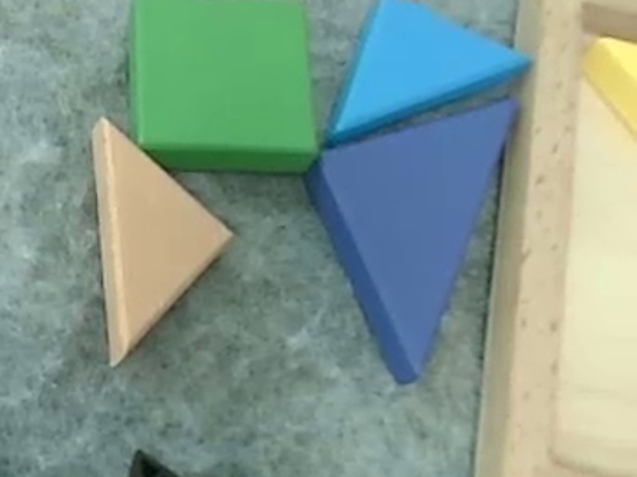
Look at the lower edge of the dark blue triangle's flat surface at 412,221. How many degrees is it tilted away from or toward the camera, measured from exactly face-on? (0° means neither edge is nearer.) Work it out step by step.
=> Normal (right, down, forward): [0.37, -0.39, -0.84]
Result: Toward by 27°.
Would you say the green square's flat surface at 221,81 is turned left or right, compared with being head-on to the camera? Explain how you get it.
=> Normal (right, down, forward): [0.36, -0.39, -0.85]
Result: Right.
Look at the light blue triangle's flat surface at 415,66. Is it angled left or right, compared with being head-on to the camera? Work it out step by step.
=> Normal (right, down, forward): [0.38, -0.36, -0.85]
Result: Right.
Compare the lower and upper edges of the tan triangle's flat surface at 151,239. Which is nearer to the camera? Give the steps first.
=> Normal (right, down, forward): [0.43, -0.38, -0.82]
Result: Lower.
